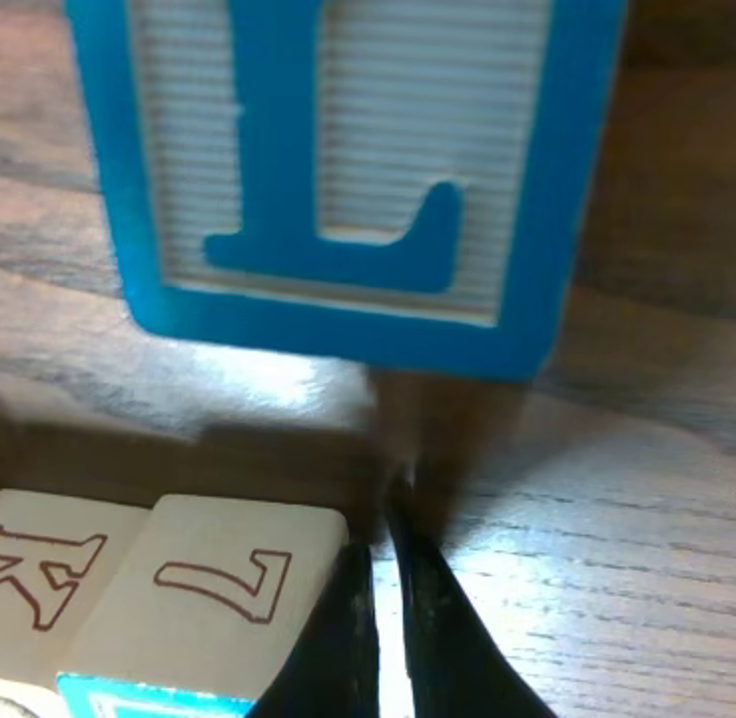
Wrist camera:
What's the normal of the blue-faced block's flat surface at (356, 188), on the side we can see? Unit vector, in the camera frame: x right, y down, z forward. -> [-0.16, 0.52, -0.84]
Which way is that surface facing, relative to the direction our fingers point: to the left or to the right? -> Left.
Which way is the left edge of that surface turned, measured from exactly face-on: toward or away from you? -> Away.
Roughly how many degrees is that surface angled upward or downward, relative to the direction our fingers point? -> Down by 7°.
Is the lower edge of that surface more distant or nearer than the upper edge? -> More distant.
